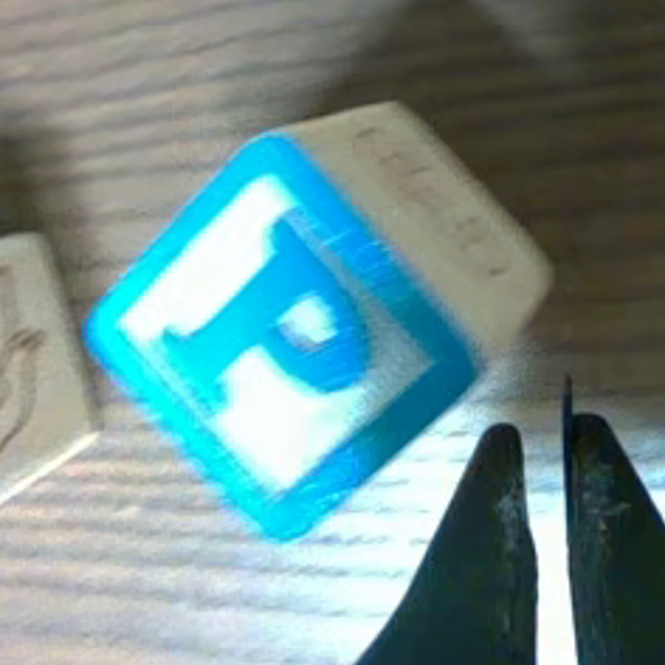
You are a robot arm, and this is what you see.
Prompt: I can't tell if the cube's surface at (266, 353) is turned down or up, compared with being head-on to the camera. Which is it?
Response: Down.

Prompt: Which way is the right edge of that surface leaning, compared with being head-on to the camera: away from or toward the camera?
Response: Toward.

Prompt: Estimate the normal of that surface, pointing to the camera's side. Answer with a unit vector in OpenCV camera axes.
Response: [-0.38, 0.23, -0.89]

